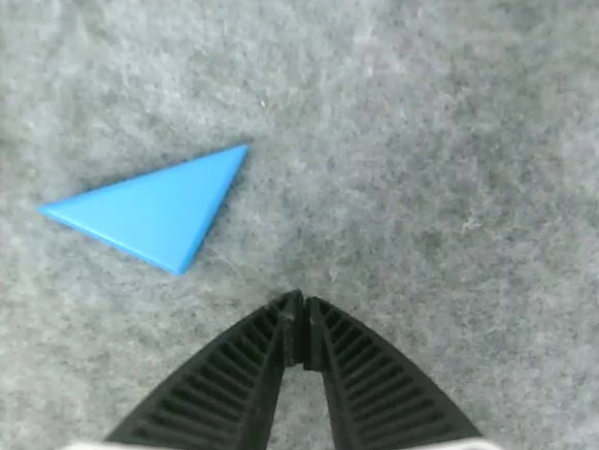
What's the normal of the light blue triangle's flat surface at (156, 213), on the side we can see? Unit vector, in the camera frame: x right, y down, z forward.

[0.04, 0.08, -1.00]

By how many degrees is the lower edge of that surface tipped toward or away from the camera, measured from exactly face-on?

Away from the camera by 3°

